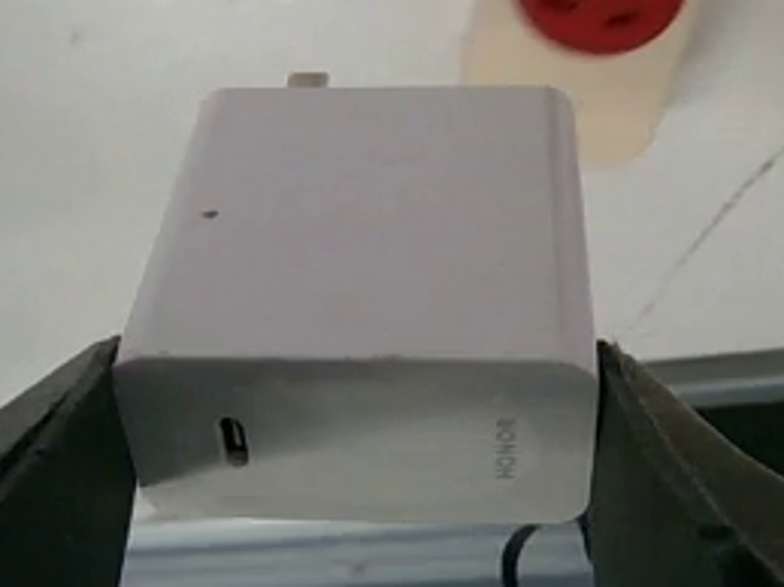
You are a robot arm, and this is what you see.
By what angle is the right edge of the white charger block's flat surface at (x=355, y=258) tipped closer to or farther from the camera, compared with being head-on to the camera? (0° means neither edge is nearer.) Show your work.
Normal (right, down, forward): x=-0.04, y=-0.76, z=-0.65
Result: Closer to the camera by 5 deg.
